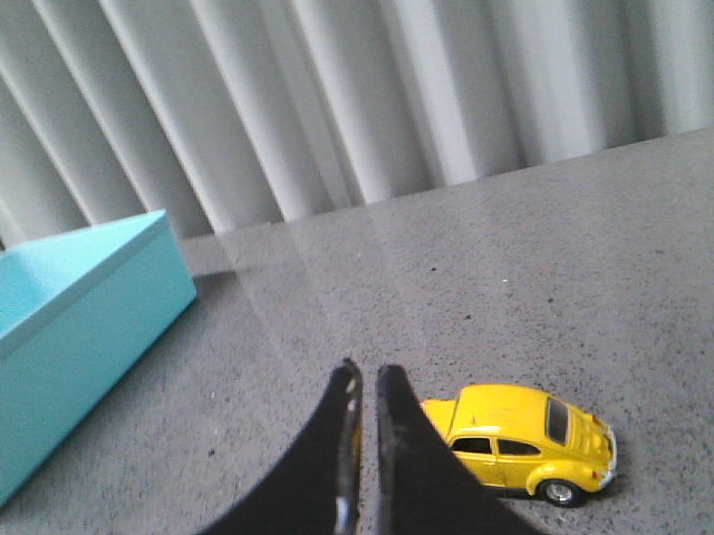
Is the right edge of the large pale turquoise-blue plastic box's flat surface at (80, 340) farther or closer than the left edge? farther
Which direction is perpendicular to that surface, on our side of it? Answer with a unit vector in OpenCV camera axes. (0.93, -0.08, -0.36)
